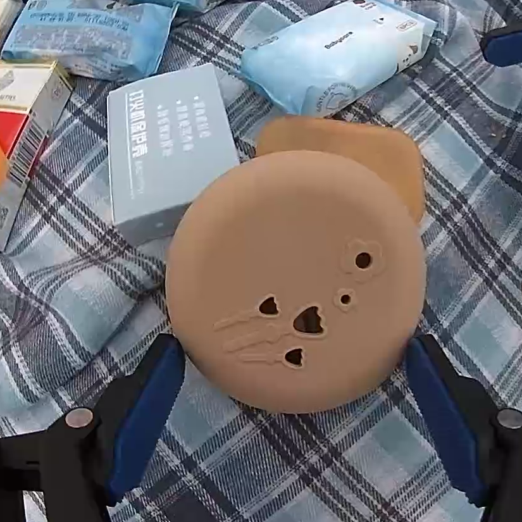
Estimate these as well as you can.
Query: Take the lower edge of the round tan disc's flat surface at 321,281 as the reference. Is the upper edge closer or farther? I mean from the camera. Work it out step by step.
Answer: Normal (right, down, forward): x=-0.04, y=0.10, z=-0.99
Result: closer
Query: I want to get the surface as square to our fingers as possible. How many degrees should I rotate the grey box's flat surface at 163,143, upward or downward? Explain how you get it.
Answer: Normal (right, down, forward): x=-0.06, y=-0.26, z=-0.96
Fingers: x=0.08, y=-0.32, z=0.94
Result: turn it 34 deg down
